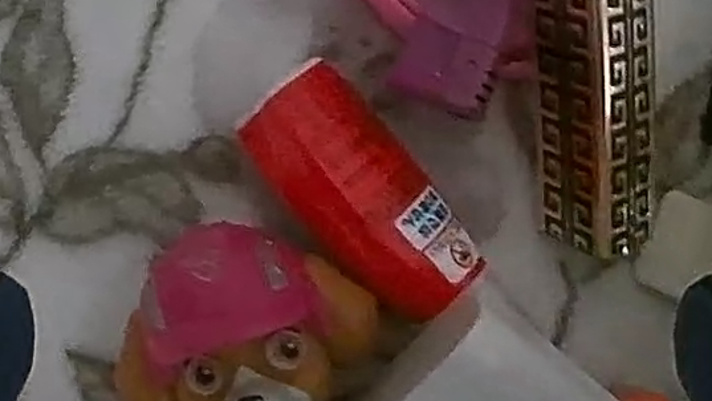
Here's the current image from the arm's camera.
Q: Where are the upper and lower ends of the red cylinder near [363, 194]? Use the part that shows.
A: [275, 87] and [452, 301]
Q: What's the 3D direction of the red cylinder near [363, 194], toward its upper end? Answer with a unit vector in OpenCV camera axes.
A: [-0.64, -0.77, -0.06]
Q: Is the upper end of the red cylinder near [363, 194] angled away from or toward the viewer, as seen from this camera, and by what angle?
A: toward by 4°
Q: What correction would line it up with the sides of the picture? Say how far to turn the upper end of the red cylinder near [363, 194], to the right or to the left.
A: turn it right by 40°
